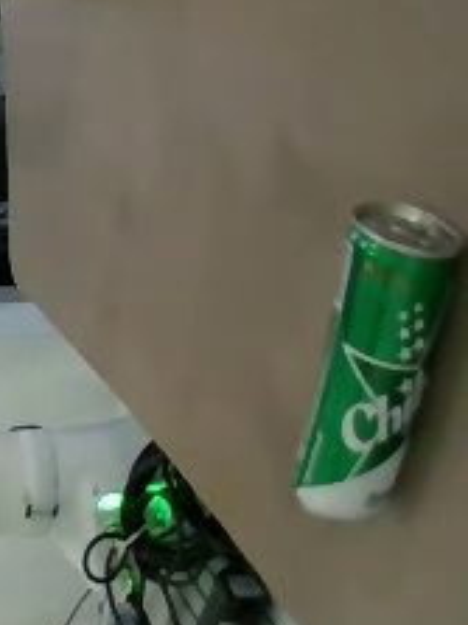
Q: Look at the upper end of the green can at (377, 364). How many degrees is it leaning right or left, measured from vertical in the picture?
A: 14 degrees right.
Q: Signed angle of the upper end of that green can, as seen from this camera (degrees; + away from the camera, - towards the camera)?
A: -21
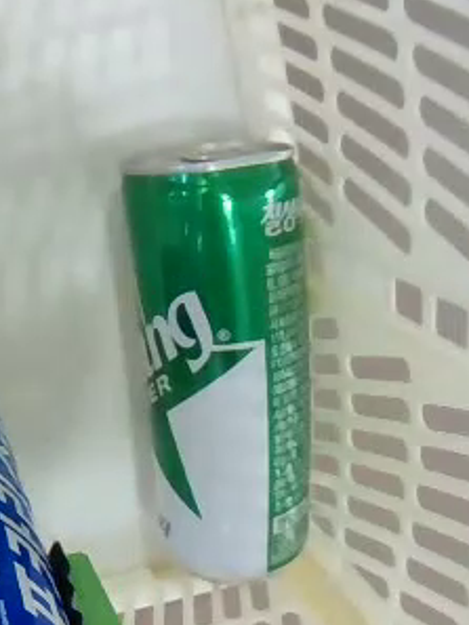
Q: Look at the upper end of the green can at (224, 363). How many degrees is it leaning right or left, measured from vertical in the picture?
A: 7 degrees left.
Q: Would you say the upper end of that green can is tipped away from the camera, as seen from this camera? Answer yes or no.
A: No.
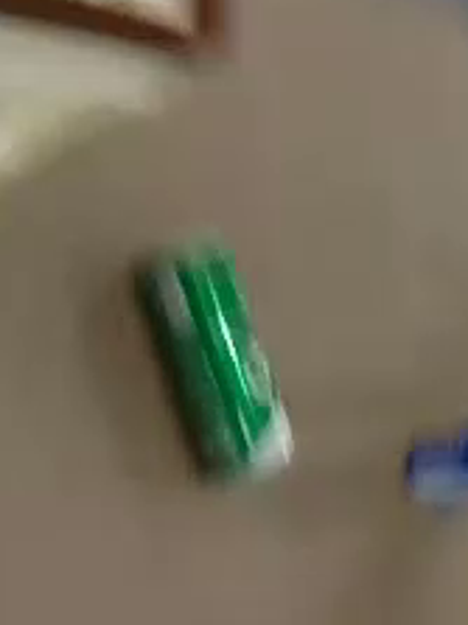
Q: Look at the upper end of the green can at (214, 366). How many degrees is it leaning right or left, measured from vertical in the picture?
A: 20 degrees left.
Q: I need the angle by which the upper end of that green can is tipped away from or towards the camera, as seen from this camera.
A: 2 degrees away.
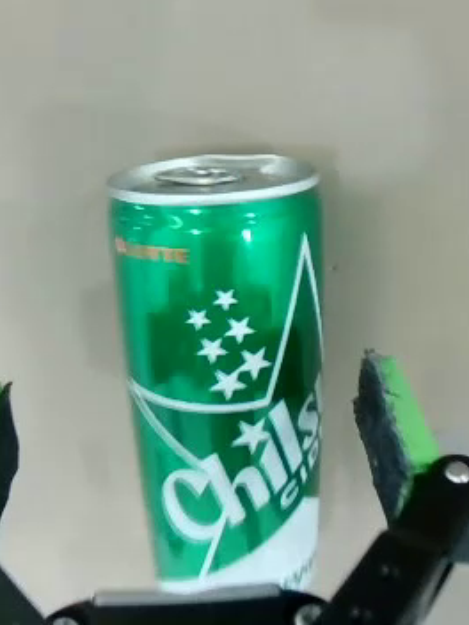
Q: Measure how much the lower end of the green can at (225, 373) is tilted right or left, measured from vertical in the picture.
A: 2 degrees right.
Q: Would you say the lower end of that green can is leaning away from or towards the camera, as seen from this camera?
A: Away.
